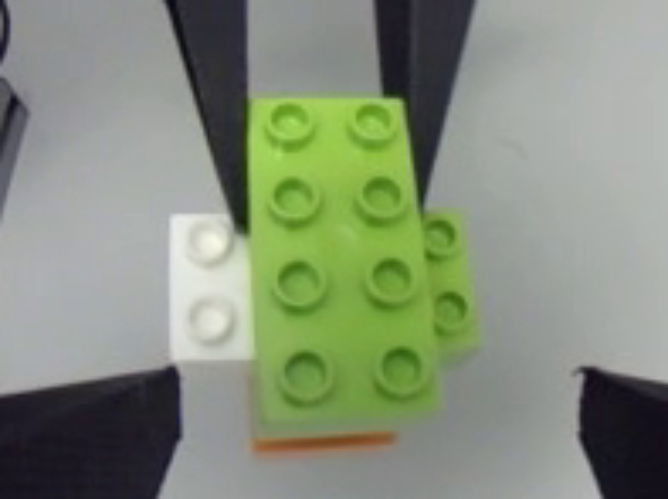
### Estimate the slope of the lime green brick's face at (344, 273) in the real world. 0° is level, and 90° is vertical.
29°

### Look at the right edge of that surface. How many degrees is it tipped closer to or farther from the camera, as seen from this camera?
8° farther from the camera

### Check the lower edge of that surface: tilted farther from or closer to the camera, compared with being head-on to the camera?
Closer to the camera

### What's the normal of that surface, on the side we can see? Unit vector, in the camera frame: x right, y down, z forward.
(0.11, -0.38, -0.92)

